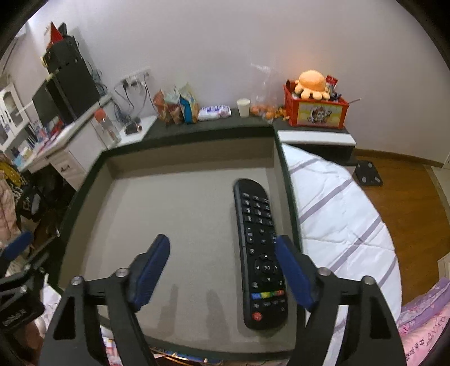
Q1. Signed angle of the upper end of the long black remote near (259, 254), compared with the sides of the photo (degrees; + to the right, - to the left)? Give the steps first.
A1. Ends: upper (246, 177); lower (266, 330)
Result: -7

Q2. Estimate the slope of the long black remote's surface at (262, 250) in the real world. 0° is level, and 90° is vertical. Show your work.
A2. Normal (right, down, forward): x=0.23, y=-0.64, z=-0.73
Up: x=-0.14, y=-0.63, z=-0.77
Result: 22 degrees.

